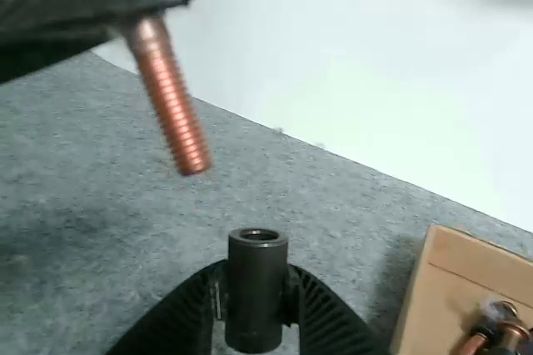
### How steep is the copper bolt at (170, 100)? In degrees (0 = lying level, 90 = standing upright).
56°.

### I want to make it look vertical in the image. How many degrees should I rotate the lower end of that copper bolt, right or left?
Turn it left by 21°.

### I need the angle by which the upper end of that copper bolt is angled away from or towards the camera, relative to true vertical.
Away by 27°.

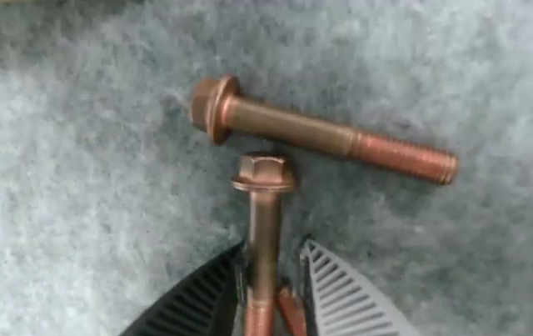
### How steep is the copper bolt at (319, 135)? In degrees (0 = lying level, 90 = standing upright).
3°.

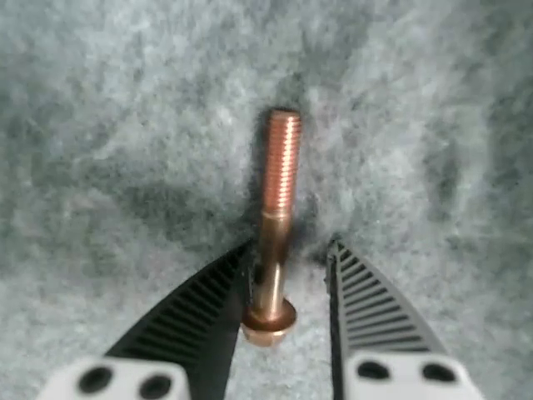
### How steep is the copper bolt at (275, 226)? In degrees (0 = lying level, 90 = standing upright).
4°.

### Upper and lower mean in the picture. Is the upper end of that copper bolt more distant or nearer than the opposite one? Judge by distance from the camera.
Nearer.

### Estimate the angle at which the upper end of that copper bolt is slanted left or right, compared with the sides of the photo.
Right by 5°.

